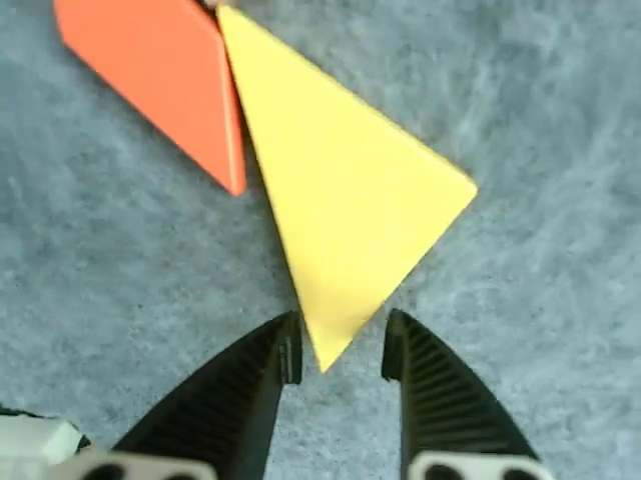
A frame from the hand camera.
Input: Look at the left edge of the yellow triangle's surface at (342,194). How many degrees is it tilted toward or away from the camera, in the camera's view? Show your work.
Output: Normal (right, down, forward): (-0.10, 0.42, -0.90)
Result: 4 degrees away from the camera
